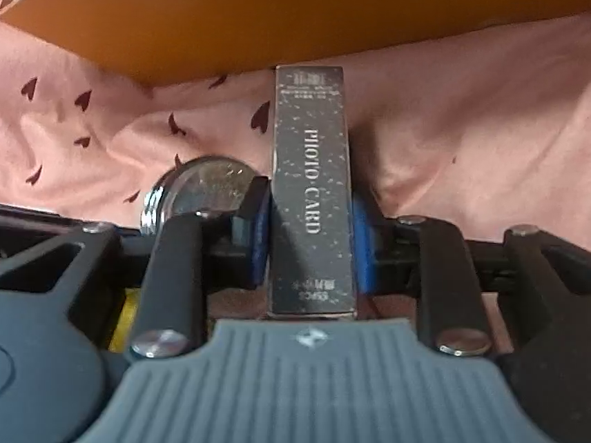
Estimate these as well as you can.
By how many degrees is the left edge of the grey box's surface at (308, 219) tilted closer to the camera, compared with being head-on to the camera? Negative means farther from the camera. 3
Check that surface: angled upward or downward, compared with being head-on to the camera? Up
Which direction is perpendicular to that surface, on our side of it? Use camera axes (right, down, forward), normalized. [0.02, -0.52, -0.86]
